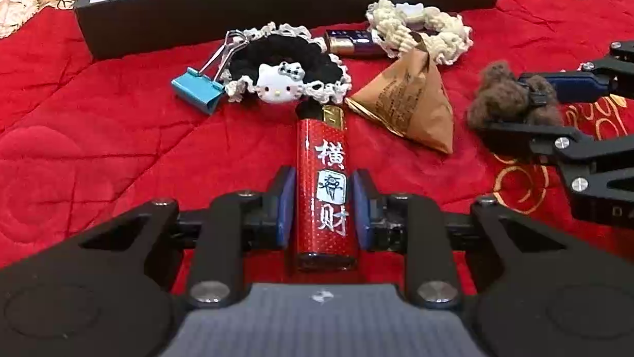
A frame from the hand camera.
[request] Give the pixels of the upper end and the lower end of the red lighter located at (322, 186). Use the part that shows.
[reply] (321, 101) and (324, 271)
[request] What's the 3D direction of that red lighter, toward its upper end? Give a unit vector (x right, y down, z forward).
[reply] [0.00, -0.79, 0.62]
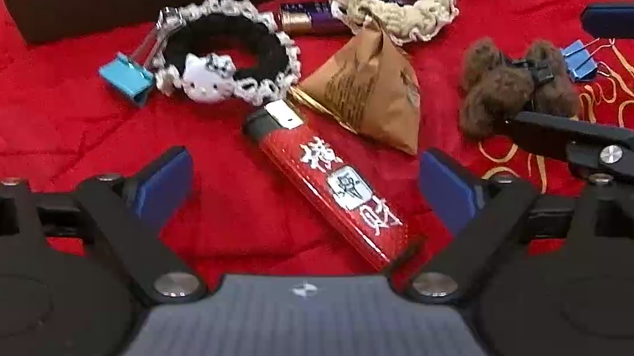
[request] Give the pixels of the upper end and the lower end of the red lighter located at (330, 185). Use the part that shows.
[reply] (260, 105) and (401, 261)
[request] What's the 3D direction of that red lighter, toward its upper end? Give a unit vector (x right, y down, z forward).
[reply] [-0.62, -0.72, 0.31]
